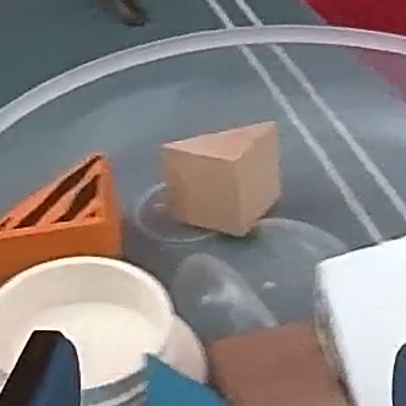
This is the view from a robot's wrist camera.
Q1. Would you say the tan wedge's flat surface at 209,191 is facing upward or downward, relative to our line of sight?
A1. down

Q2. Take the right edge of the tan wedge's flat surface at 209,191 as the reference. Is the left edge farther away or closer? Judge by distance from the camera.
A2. farther away

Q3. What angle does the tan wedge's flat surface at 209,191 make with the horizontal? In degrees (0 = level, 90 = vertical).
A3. 85°

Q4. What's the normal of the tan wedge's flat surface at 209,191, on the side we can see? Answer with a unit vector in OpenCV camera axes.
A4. [-0.47, 0.52, -0.72]

